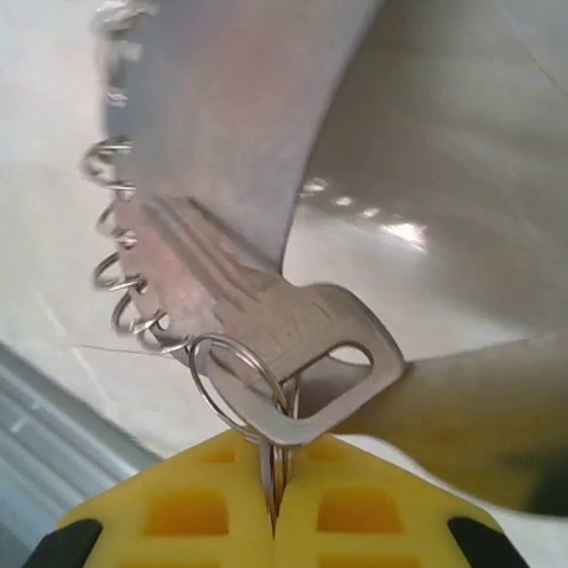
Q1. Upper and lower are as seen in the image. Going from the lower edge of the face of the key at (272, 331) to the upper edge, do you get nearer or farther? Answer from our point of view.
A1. Farther.

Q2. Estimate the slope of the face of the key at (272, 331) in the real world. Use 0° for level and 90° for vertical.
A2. 62 degrees.

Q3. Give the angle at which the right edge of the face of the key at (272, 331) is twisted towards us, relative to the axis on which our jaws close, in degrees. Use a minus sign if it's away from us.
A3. 5

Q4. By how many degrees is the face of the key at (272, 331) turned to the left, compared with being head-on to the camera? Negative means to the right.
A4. 5

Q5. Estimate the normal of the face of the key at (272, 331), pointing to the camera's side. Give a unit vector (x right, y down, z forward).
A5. x=-0.07, y=-0.54, z=-0.84

